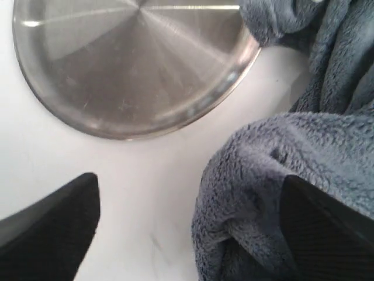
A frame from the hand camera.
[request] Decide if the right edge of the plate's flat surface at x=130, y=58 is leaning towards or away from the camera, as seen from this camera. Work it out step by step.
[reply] Normal (right, down, forward): x=-0.22, y=-0.09, z=-0.97
Result: Towards
